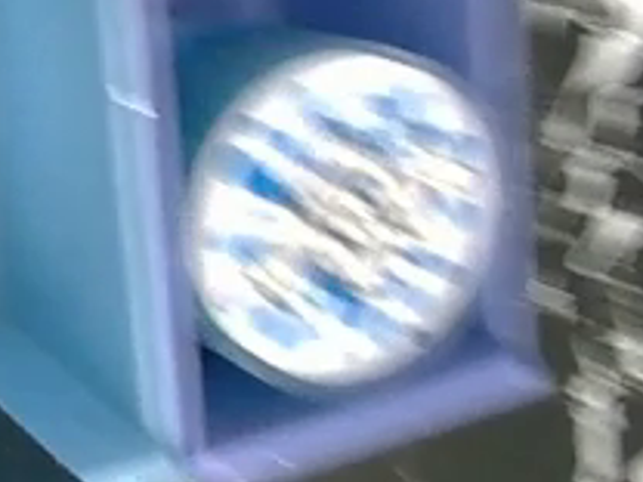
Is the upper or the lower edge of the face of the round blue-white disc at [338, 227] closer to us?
The upper edge
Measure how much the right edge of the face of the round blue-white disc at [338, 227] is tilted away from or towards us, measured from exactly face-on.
Away from us by 36°
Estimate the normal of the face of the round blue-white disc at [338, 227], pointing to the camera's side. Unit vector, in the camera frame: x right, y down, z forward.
[0.56, 0.25, -0.79]
